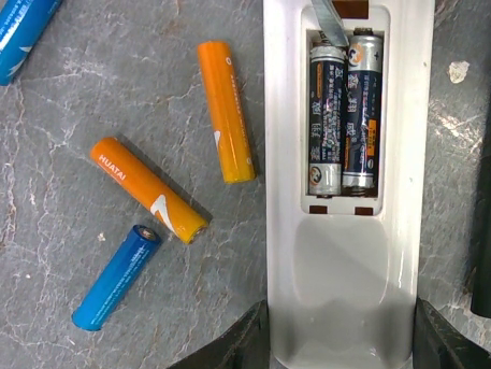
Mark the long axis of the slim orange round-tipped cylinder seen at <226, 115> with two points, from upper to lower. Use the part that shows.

<211, 41> and <240, 181>

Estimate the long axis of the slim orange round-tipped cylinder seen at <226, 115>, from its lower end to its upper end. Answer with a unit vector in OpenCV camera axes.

x=-0.19, y=-0.98, z=-0.01

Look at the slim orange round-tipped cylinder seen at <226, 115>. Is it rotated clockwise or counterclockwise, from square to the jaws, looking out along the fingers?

Counterclockwise

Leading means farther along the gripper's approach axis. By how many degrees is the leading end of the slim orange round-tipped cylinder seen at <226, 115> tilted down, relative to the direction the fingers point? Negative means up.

-53

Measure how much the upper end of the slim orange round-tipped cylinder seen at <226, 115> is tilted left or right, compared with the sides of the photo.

Left by 12 deg

